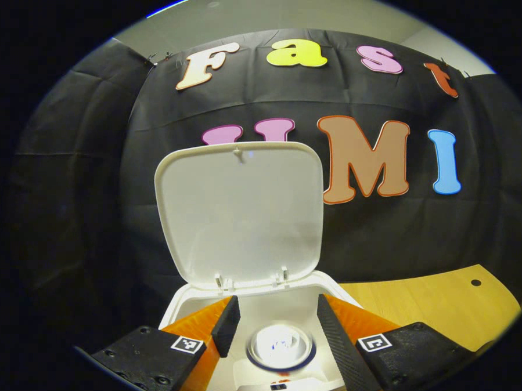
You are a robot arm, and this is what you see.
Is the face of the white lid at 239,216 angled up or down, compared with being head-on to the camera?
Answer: Down.
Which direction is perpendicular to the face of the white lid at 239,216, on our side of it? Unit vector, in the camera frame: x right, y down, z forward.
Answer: x=0.14, y=0.14, z=-0.98
